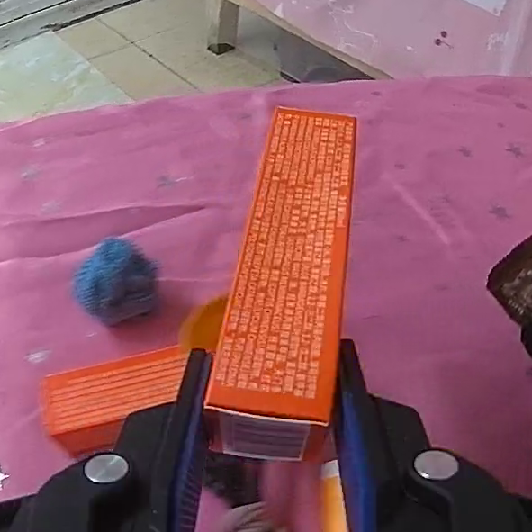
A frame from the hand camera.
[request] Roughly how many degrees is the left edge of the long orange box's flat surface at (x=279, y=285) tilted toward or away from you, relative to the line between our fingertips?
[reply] 1° toward
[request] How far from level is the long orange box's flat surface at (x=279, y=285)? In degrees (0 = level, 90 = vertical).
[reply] 4°
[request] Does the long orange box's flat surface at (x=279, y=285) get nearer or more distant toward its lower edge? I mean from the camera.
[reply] nearer
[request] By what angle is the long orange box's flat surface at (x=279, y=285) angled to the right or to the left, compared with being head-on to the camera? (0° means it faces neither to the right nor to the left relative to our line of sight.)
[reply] 4° right
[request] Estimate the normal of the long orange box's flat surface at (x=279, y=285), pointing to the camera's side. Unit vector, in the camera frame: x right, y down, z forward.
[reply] x=0.03, y=-0.59, z=-0.81
